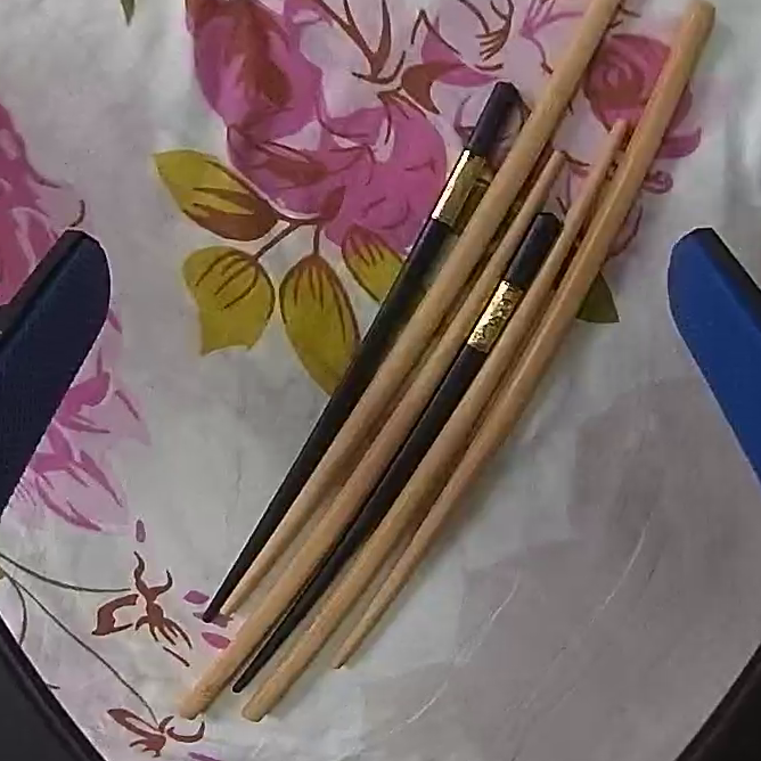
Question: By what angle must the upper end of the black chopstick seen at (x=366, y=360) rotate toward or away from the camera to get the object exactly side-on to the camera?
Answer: Turn it away from the camera by 21 degrees

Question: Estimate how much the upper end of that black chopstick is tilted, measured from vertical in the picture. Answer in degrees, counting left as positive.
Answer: -30

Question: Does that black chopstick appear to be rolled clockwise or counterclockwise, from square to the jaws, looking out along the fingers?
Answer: Clockwise

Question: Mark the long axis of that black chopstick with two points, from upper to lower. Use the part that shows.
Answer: (x=515, y=86) and (x=204, y=619)

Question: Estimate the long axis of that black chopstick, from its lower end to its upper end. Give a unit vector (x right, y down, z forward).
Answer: x=0.47, y=-0.83, z=-0.30

